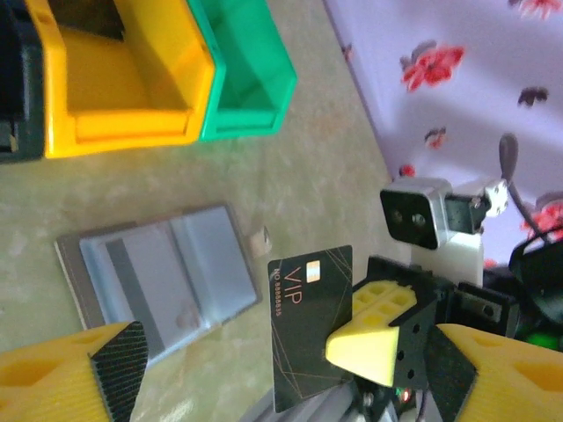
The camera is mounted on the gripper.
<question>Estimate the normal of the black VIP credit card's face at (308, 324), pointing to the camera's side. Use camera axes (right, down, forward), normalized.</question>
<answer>[0.50, 0.13, -0.85]</answer>
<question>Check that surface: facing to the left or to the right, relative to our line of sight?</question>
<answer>Right.</answer>
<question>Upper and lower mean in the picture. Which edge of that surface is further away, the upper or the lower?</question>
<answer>Lower.</answer>
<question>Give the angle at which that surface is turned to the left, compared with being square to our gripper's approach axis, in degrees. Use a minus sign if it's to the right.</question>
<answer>-33</answer>
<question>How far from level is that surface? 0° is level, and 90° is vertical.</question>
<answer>31°.</answer>
